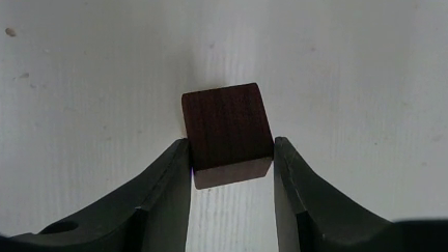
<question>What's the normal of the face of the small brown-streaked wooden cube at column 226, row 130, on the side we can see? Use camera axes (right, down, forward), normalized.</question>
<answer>[0.05, -0.31, -0.95]</answer>
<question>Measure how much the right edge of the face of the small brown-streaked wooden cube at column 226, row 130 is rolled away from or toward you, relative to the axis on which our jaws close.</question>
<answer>7° away from me</answer>
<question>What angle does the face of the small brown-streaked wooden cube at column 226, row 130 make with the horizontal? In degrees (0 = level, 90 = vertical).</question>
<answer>31°</answer>
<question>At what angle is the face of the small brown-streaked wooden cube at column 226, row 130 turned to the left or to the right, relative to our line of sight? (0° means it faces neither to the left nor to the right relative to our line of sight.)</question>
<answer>3° to the right</answer>
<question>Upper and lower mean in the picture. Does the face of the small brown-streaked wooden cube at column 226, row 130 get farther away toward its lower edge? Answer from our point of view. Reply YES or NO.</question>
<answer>NO</answer>
